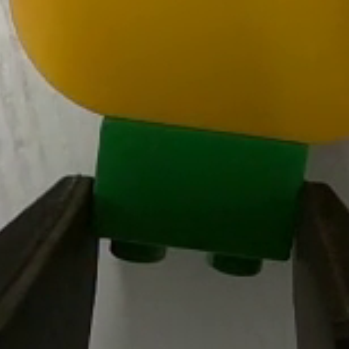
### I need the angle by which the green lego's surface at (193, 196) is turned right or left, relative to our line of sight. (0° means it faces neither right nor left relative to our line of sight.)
Left by 1°

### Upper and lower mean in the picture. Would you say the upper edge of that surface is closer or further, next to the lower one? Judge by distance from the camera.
Closer

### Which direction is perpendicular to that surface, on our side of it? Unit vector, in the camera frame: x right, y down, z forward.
(-0.04, 0.31, -0.95)

